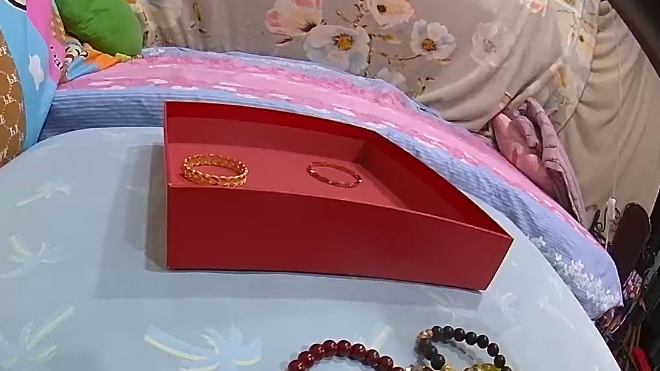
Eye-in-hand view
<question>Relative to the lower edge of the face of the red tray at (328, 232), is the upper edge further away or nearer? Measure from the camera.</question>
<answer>Nearer</answer>
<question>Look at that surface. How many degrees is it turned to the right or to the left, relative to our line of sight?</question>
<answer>23° to the right</answer>
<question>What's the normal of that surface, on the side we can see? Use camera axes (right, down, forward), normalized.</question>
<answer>x=0.35, y=0.44, z=-0.83</answer>
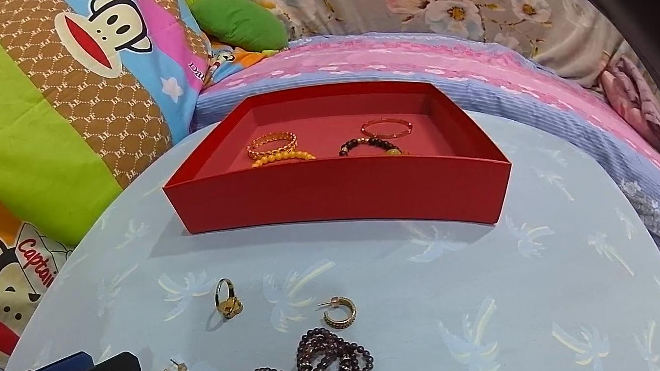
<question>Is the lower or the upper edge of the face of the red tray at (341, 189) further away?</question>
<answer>The lower edge</answer>
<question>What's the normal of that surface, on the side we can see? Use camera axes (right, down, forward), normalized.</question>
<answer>x=-0.06, y=0.56, z=-0.83</answer>
